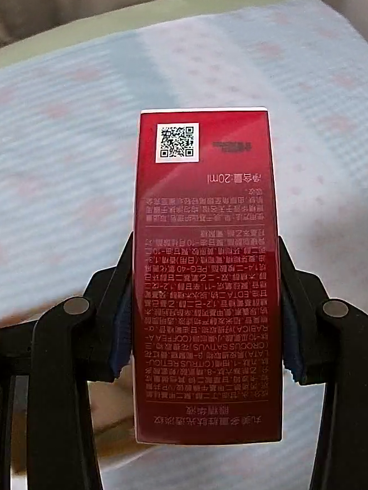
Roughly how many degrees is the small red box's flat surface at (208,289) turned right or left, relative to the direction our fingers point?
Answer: left by 4°
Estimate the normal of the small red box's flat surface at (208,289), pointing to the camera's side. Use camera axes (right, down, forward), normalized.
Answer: [-0.10, -0.07, -0.99]
